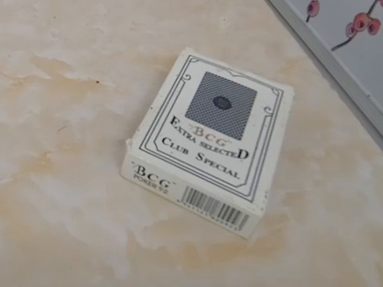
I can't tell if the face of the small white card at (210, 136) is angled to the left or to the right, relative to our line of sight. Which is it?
Right
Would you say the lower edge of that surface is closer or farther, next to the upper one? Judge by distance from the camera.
Closer
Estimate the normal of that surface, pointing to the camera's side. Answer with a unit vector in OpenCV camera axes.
(0.26, -0.66, -0.70)
